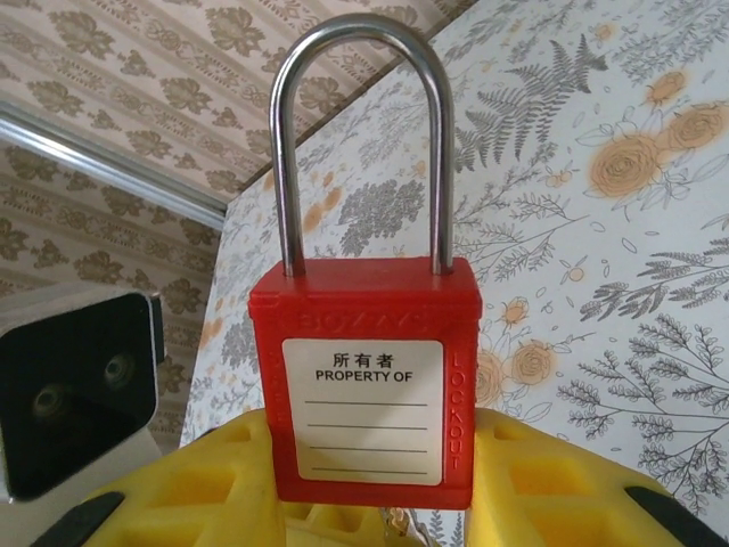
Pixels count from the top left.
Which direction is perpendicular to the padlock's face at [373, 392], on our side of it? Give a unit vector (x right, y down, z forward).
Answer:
(-0.06, 0.31, -0.95)
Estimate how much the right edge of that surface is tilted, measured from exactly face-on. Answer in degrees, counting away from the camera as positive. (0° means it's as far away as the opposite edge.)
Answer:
-3
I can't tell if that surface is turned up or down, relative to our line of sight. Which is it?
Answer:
Down
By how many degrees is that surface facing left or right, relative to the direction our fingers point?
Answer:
Left by 3°
